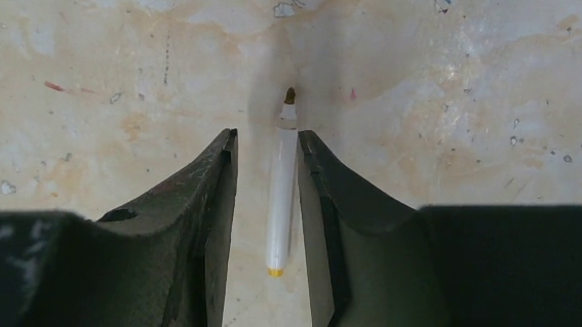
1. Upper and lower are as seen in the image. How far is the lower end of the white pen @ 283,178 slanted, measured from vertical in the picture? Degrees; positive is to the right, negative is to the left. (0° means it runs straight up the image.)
-5
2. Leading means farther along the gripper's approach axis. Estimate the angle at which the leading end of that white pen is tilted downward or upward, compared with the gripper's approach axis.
up by 57°
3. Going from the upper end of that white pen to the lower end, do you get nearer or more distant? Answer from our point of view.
more distant
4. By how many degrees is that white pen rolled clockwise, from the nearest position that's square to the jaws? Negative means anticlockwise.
5
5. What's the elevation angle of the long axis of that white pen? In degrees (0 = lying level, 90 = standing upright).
0°
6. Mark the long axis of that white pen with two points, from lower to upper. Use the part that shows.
274,277 and 292,88
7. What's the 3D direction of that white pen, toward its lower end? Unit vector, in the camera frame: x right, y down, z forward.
(-0.09, 0.88, 0.47)
